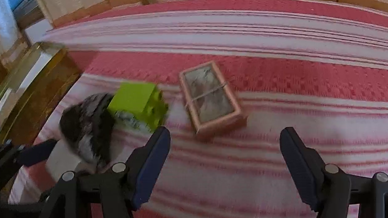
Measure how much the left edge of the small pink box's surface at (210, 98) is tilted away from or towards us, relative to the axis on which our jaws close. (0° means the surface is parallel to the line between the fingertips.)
away by 7 deg
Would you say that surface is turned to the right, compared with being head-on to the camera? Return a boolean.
false
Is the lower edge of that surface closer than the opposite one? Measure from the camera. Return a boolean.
true
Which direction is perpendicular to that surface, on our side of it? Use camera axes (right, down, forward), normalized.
x=-0.24, y=-0.54, z=-0.80
